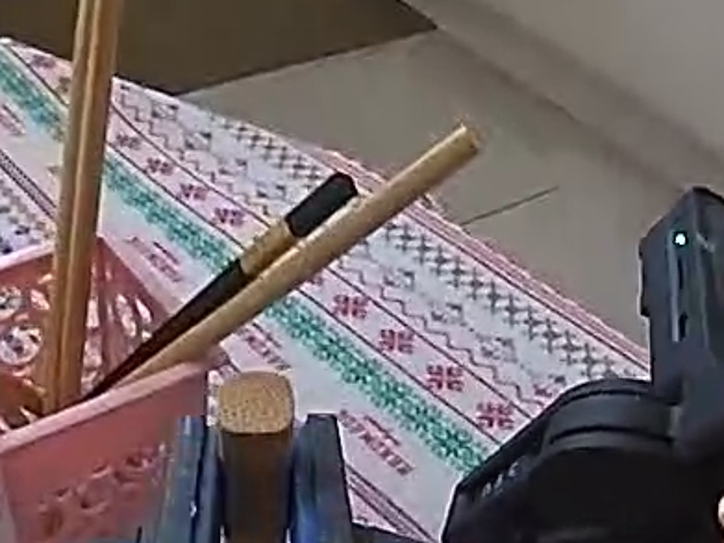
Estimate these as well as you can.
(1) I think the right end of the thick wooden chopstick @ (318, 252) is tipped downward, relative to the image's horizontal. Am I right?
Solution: No
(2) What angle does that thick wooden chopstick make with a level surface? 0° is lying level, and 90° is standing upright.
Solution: 51°
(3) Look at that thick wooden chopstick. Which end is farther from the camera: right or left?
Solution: Left
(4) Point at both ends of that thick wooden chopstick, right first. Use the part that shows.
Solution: (475, 133) and (160, 368)
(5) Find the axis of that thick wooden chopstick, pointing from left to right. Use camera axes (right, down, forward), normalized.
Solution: [0.70, -0.50, -0.51]
